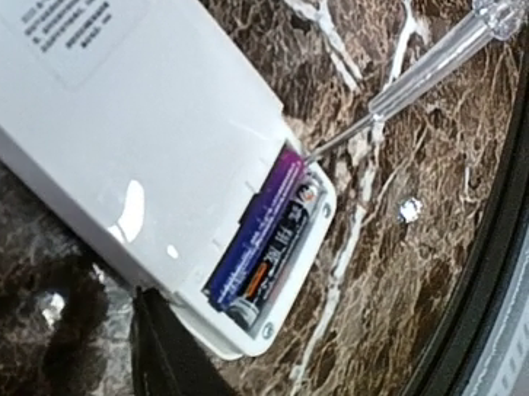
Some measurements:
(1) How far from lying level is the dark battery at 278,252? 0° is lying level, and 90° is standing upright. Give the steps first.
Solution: Ends: lower 237,323; upper 314,179
Axis, upper to lower (right, down, forward): [-0.42, 0.79, -0.45]
Up: [0.66, 0.05, -0.75]
Result: 6°.
